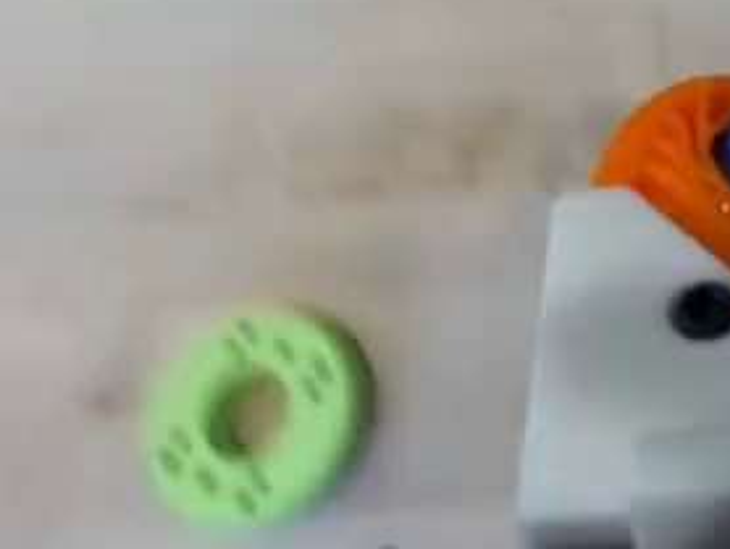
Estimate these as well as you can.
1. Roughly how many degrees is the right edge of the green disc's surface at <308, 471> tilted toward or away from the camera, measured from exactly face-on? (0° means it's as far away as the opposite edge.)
28° toward the camera.
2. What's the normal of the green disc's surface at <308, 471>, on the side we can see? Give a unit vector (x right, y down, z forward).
[-0.43, -0.12, -0.89]
